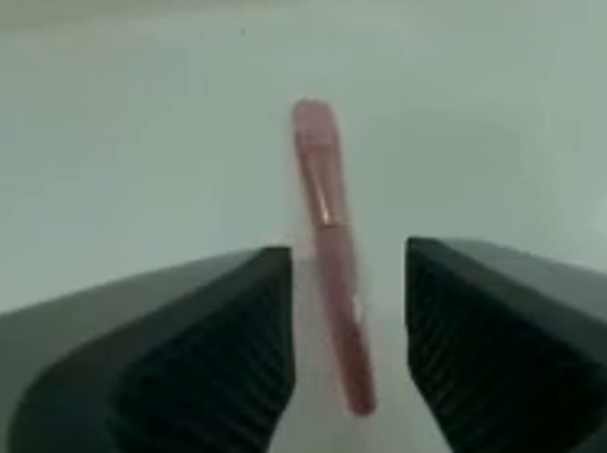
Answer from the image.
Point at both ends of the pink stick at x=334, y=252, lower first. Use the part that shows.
x=361, y=416 and x=311, y=100

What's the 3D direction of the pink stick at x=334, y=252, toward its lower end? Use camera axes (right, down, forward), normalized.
(0.10, 0.85, -0.52)

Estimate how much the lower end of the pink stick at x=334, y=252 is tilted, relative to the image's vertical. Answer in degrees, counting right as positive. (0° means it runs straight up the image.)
9

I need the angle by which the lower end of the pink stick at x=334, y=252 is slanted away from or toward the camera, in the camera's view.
31° toward the camera

